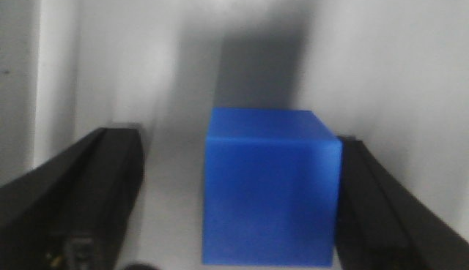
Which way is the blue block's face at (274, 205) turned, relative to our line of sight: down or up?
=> down
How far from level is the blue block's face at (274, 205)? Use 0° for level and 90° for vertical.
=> 2 deg
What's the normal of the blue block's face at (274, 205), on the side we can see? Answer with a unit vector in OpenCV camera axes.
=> x=0.02, y=0.28, z=-0.96
